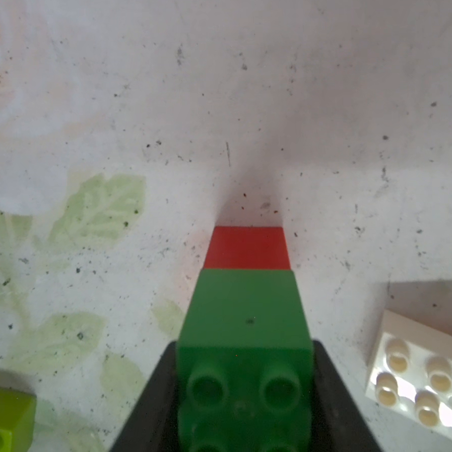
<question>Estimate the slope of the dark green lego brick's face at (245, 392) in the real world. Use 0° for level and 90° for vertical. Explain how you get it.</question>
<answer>Normal (right, down, forward): (-0.05, 0.18, -0.98)
Up: (-0.09, 0.38, -0.92)
Result: 12 degrees</answer>
